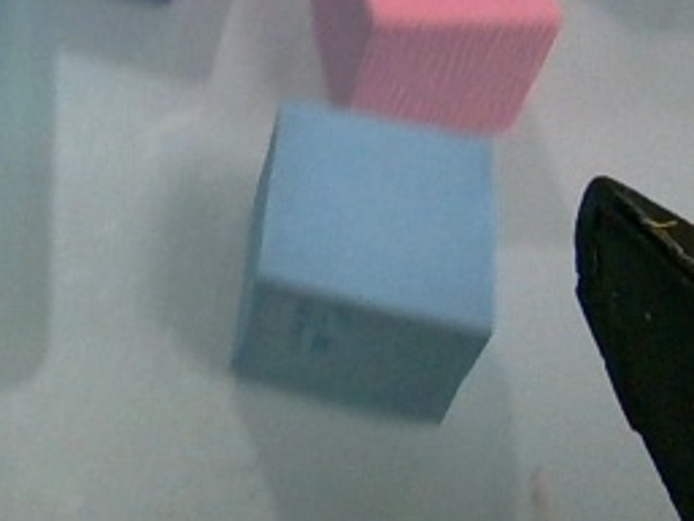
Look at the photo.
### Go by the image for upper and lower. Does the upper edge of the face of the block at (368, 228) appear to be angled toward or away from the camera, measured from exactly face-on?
Away.

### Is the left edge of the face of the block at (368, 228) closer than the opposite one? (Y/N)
Y

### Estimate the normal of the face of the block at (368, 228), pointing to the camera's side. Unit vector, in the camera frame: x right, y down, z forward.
[0.19, -0.50, -0.85]

